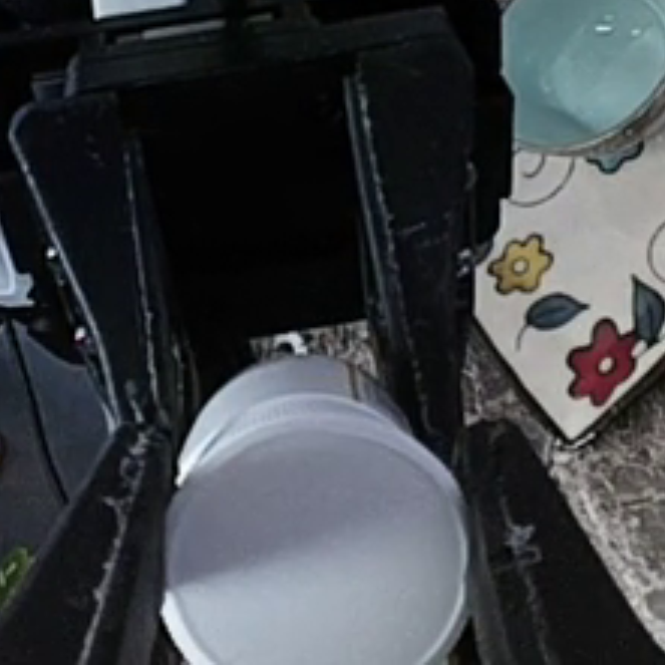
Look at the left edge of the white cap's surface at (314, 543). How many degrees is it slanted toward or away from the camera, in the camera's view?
3 deg toward the camera
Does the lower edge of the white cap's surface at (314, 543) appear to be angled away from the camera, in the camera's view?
Yes
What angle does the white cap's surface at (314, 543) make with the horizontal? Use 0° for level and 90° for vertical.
53 deg
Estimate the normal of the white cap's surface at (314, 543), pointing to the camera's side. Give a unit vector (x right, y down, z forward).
(0.06, 0.11, -0.99)
